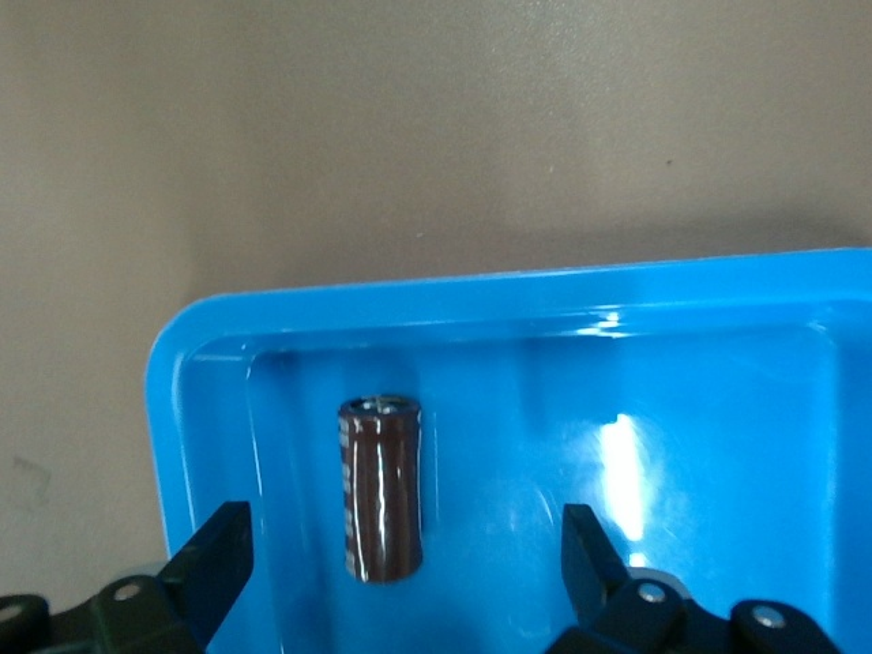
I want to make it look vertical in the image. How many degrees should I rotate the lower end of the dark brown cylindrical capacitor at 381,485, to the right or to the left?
Turn it left by 1°.
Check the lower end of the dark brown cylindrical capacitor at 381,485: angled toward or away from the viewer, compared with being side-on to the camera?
Away.
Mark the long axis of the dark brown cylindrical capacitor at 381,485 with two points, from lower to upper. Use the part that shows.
383,582 and 379,395
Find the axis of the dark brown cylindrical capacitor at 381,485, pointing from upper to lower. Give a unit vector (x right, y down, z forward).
x=0.01, y=0.99, z=0.10
